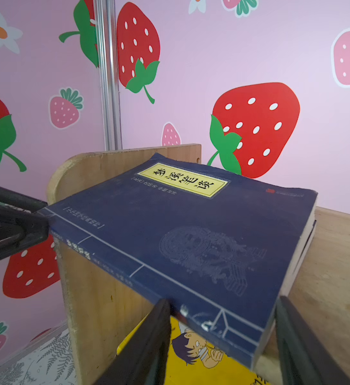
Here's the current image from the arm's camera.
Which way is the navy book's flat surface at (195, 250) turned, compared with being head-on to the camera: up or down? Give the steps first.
Normal (right, down, forward): [-0.13, -0.88, -0.45]
Result: up
